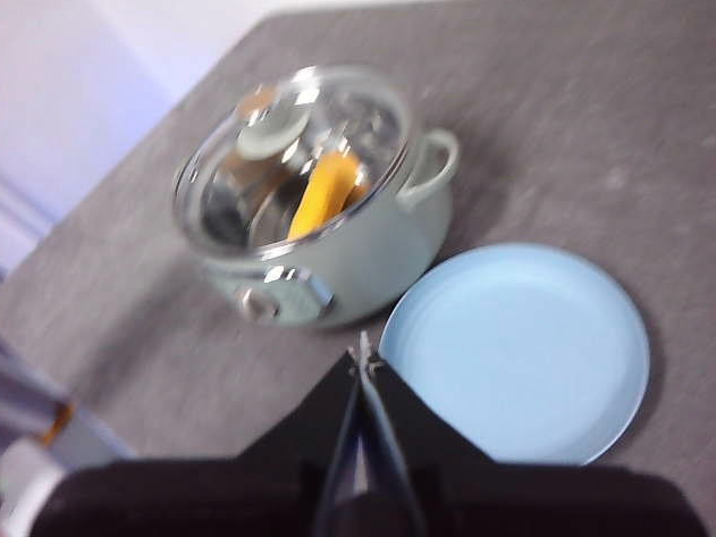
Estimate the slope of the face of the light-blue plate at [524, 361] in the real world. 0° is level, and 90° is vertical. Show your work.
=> Normal (right, down, forward): (-0.37, -0.56, -0.74)
Up: (-0.37, -0.58, -0.73)
Result: 1 degree
